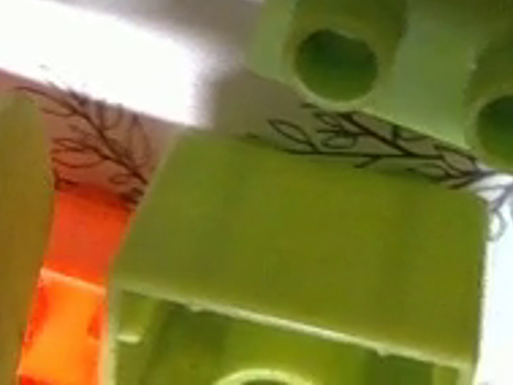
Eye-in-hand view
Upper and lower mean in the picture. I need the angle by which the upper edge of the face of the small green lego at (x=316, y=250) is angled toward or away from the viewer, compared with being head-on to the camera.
away from the viewer by 46 degrees

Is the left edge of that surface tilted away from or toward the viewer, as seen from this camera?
toward the viewer

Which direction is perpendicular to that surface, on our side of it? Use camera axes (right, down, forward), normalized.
[0.09, -0.74, -0.66]

